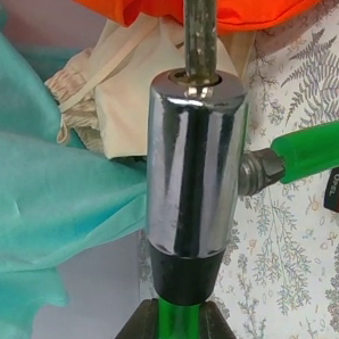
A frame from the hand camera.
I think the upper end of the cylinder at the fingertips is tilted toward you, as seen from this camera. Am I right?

Yes

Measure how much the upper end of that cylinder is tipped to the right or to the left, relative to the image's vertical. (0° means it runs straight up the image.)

Right by 5 degrees

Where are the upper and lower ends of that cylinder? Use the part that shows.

x=201, y=71 and x=182, y=303

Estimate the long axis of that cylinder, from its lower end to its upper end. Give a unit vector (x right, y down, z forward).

[0.05, -0.90, -0.44]

